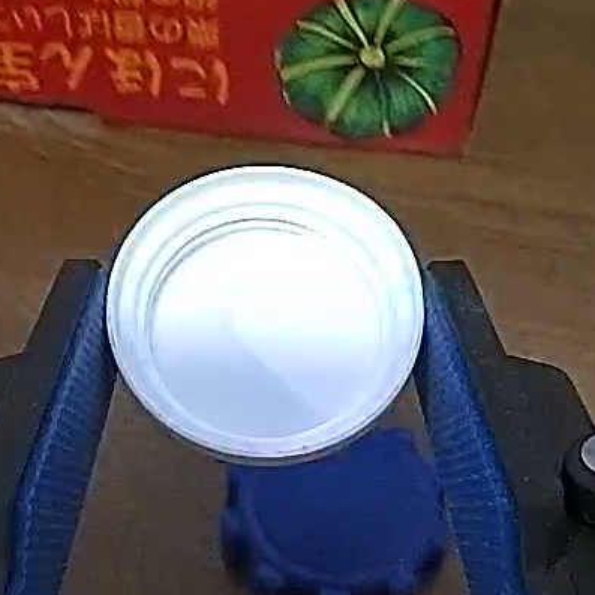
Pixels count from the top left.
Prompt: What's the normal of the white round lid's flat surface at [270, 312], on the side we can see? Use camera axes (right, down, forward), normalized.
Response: [0.00, -0.32, -0.95]

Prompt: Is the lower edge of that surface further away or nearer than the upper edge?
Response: Nearer.

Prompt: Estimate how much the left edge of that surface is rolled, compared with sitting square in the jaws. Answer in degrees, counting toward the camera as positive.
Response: -2

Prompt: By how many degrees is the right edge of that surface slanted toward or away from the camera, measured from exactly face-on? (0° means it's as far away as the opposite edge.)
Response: Toward by 1 degree.

